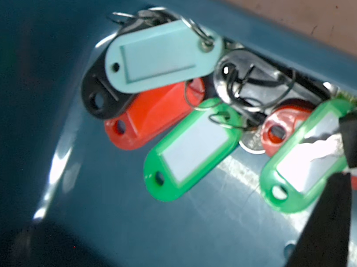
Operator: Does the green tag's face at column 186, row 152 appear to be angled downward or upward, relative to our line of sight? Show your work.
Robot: Normal (right, down, forward): [-0.61, 0.25, -0.76]
Result: Down
